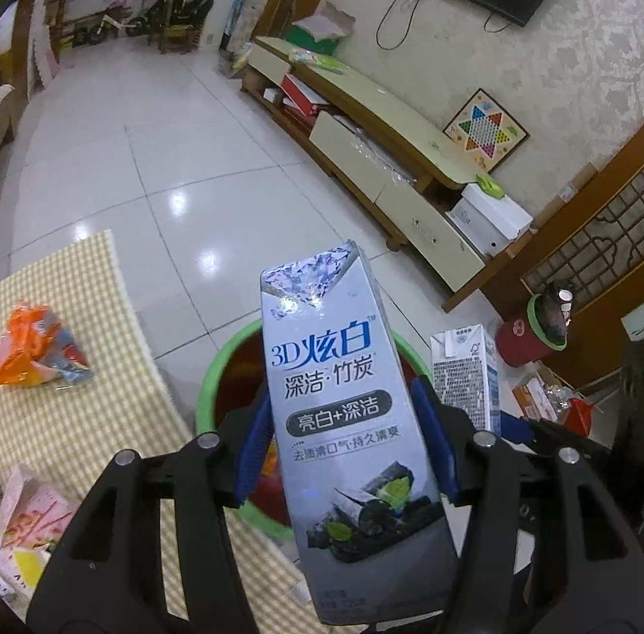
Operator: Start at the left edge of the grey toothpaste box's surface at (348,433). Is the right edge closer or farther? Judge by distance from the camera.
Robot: closer
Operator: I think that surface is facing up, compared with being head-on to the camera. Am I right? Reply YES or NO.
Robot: YES
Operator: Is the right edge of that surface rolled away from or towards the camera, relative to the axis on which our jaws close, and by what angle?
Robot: towards by 9 degrees
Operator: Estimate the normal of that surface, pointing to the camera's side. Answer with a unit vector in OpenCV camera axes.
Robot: (-0.21, -0.55, -0.81)
